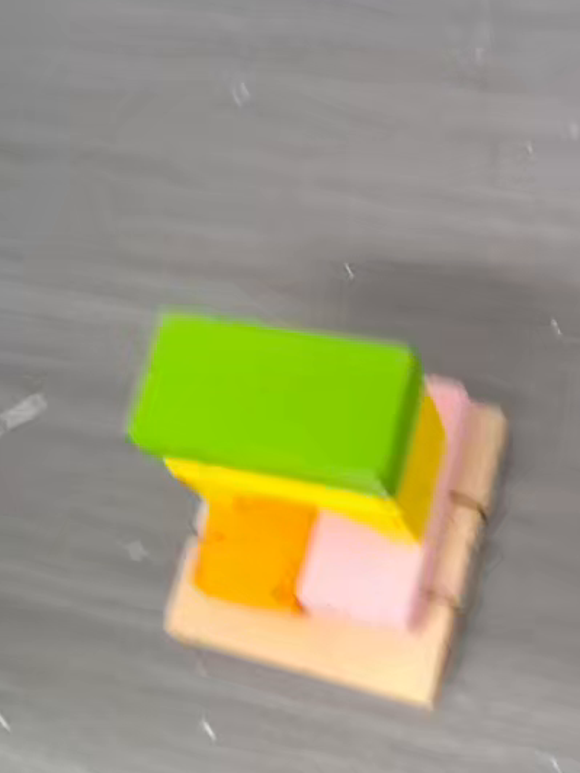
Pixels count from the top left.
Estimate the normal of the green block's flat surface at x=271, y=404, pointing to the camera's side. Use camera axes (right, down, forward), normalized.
x=-0.31, y=-0.36, z=-0.88

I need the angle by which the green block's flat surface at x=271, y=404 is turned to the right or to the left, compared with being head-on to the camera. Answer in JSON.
{"direction": "left", "degrees": 20}

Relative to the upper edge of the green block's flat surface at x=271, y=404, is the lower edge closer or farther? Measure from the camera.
closer

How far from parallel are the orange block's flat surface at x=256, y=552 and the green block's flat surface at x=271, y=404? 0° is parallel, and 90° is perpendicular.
3°

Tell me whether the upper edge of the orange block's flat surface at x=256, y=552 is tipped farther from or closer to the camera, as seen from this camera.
farther

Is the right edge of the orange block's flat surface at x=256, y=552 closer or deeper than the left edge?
closer

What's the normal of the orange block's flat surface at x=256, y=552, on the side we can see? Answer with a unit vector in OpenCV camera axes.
x=-0.31, y=-0.32, z=-0.90

